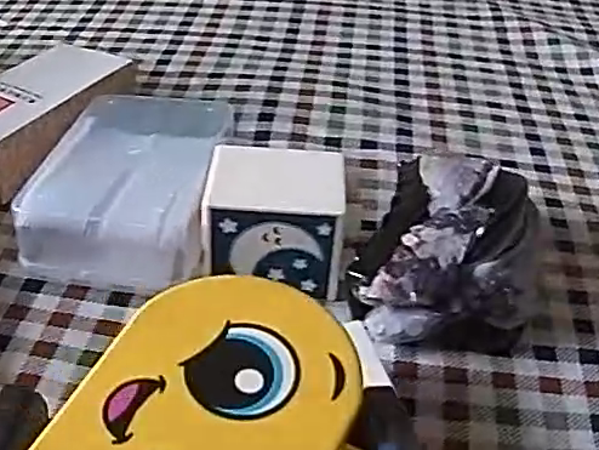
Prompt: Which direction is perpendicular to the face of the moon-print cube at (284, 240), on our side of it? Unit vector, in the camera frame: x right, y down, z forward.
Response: x=-0.03, y=0.56, z=-0.83

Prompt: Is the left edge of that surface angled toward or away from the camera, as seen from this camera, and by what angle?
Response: 3 degrees away.

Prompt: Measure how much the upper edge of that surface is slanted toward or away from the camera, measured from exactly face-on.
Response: 35 degrees toward.

